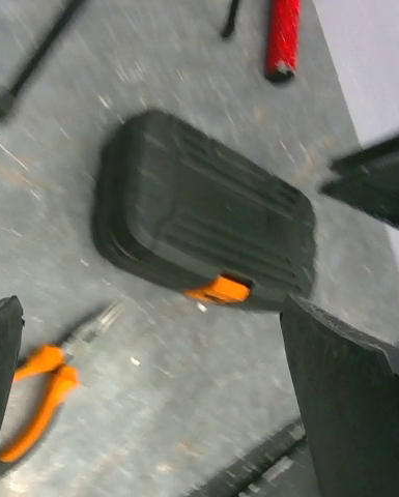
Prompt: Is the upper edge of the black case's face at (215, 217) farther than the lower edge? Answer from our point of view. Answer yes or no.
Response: yes

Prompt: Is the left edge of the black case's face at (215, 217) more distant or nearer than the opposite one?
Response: nearer

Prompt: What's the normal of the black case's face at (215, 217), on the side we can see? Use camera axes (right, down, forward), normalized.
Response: (0.67, -0.24, -0.70)

